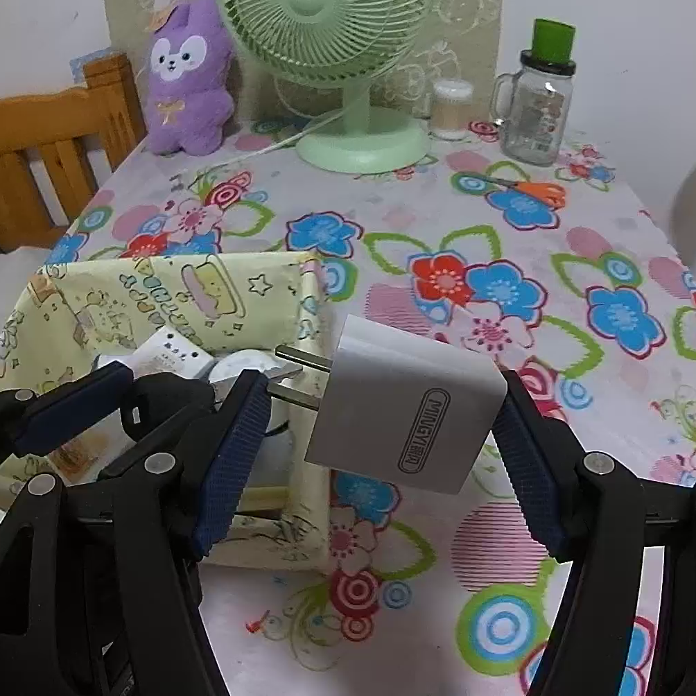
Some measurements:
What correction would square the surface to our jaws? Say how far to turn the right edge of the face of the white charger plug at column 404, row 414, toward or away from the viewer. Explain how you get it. Normal (right, down, forward): [-0.09, 0.35, -0.93]
Line between the fingertips: [1.00, 0.01, -0.07]
Result: Turn it away from the viewer by 1°
